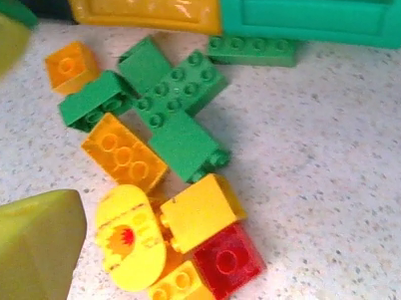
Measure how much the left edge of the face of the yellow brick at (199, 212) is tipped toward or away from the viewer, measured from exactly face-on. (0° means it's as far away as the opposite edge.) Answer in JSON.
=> {"direction": "away", "degrees": 19}
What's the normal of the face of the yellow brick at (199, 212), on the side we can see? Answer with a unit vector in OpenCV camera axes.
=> [-0.33, -0.15, -0.93]
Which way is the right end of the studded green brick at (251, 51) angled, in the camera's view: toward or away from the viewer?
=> toward
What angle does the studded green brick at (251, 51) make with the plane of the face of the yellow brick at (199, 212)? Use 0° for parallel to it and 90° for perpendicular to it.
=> 1 deg
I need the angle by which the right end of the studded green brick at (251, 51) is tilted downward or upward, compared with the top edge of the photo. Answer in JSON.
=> {"direction": "down", "degrees": 3}
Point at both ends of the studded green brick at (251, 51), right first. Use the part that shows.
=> (296, 53) and (207, 48)
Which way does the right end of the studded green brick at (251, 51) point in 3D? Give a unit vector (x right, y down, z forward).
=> [0.94, 0.12, -0.33]
